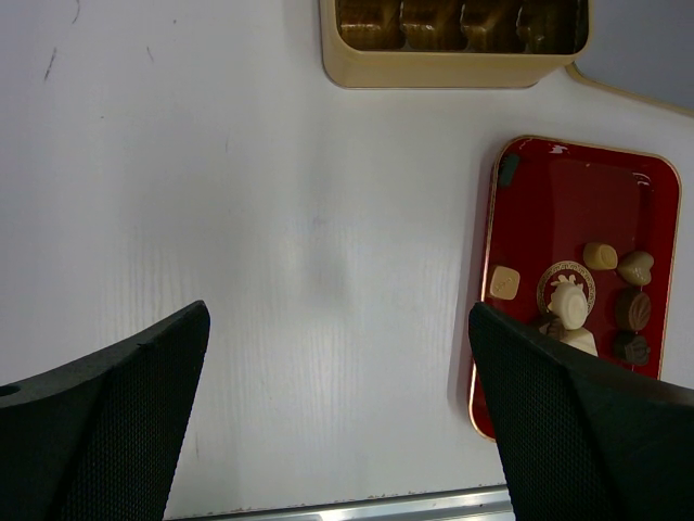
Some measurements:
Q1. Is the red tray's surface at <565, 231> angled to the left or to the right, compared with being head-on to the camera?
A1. Right

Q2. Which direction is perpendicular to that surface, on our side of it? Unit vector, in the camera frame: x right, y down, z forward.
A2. x=0.16, y=0.03, z=-0.99

